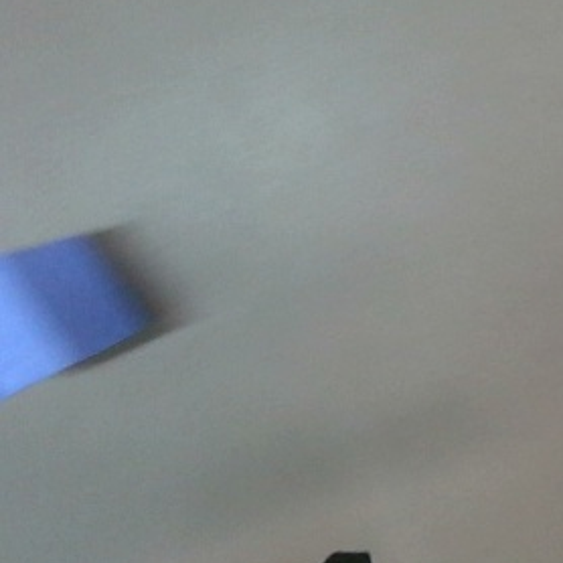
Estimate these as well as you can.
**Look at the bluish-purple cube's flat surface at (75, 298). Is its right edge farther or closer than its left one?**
Farther.

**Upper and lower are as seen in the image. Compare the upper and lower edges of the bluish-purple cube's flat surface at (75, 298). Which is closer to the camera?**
Lower.

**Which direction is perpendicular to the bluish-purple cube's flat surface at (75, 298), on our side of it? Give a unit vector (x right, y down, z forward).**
(0.80, -0.41, -0.43)

